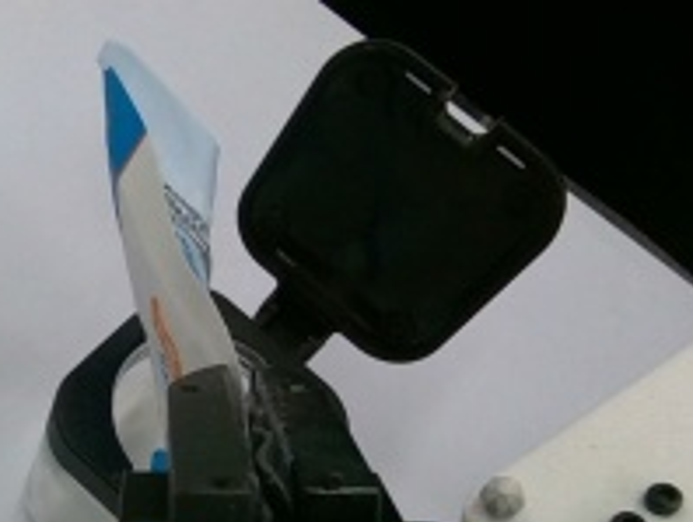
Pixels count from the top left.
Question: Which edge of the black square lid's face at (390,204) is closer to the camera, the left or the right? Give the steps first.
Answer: Normal (right, down, forward): x=-0.32, y=0.31, z=-0.89
Result: Right

